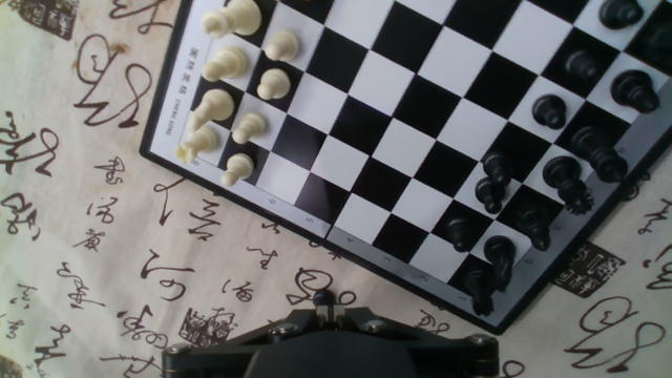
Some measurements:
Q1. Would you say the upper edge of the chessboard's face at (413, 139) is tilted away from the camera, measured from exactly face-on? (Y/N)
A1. N

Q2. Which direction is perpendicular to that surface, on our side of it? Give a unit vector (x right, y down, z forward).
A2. x=-0.20, y=0.43, z=-0.88

